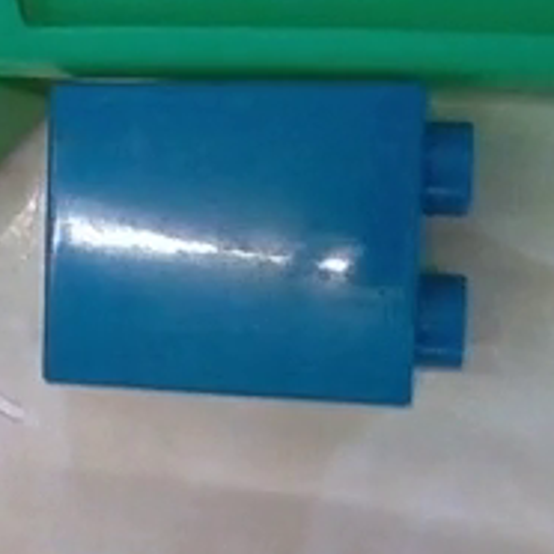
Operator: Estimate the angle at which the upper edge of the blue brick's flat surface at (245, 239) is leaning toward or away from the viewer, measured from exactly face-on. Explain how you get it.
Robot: Normal (right, down, forward): [-0.15, 0.05, -0.99]
Result: toward by 1 degree
